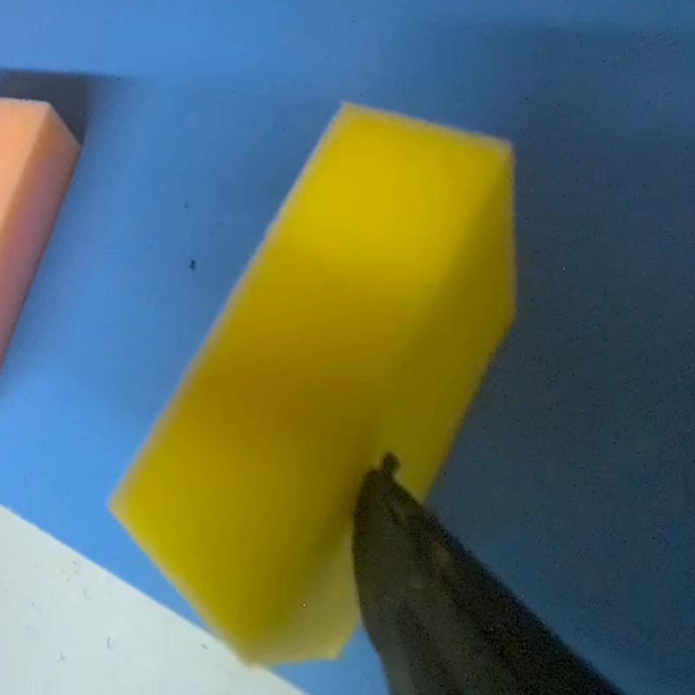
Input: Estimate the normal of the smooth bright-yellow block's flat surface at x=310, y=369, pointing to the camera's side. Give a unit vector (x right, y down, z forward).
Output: x=0.02, y=-0.27, z=-0.96
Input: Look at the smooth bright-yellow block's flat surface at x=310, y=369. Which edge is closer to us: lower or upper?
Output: The lower edge.
